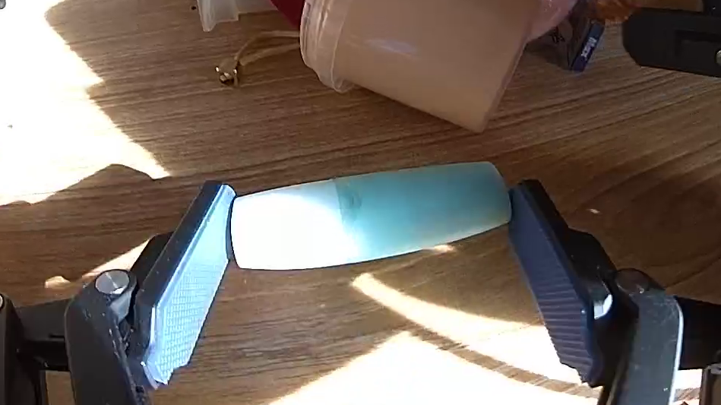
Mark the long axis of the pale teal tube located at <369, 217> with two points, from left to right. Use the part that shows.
<230, 237> and <506, 188>
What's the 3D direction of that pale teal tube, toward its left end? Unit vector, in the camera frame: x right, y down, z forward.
(-0.98, 0.17, -0.10)
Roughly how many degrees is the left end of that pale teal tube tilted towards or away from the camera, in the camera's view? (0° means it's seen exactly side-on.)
Towards the camera by 7°.
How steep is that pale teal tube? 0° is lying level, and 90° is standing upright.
1°.
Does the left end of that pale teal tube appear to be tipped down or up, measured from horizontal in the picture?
Down.
